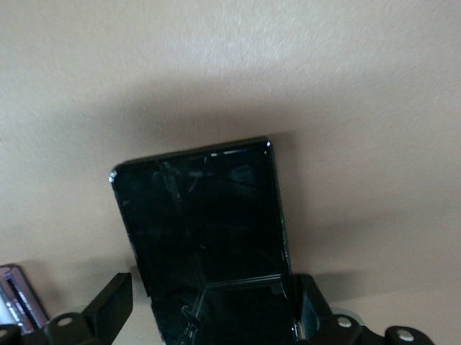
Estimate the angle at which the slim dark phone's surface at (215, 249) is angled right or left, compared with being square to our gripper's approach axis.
left by 2 deg
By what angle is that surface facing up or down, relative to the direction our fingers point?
down by 12 deg
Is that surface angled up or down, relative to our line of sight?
down
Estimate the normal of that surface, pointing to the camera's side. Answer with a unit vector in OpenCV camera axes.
(-0.04, 0.28, -0.96)
